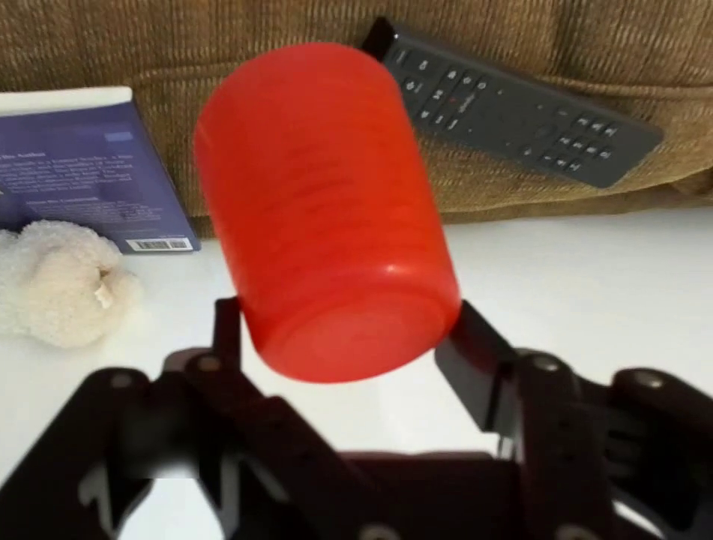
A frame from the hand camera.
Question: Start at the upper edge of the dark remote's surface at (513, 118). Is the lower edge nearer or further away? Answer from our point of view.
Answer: further away

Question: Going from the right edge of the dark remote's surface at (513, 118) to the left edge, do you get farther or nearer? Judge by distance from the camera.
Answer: nearer

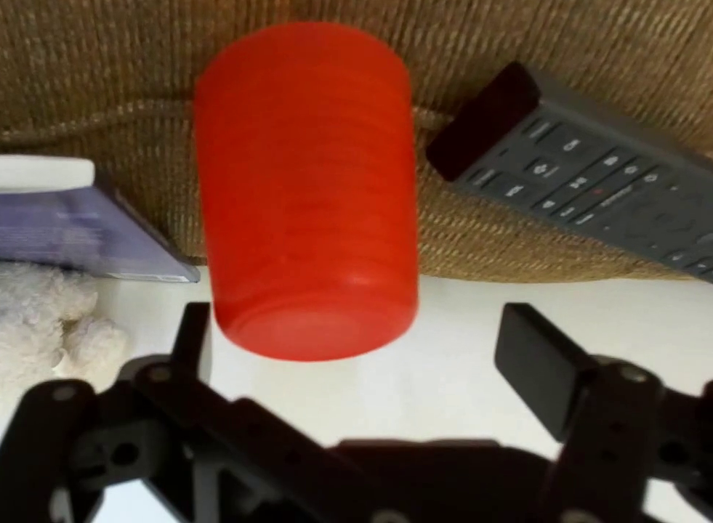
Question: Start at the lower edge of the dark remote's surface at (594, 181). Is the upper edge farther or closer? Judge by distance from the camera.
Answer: closer

